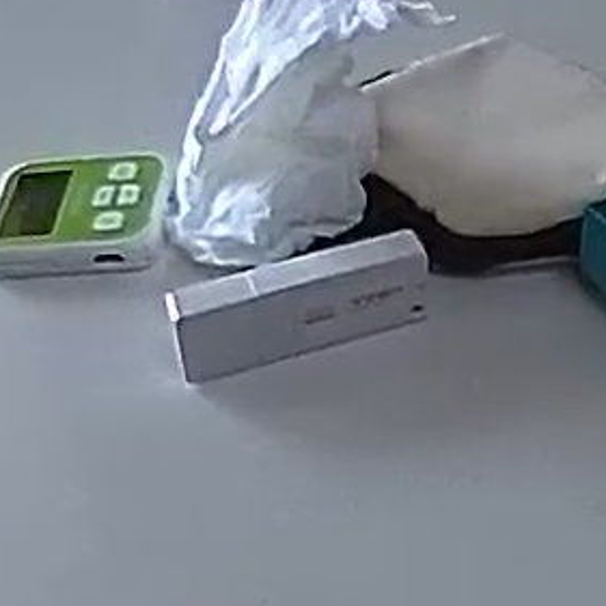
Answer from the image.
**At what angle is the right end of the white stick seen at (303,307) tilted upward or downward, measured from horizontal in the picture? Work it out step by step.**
Ends: right (432,271); left (175,347)
Result: up by 16°

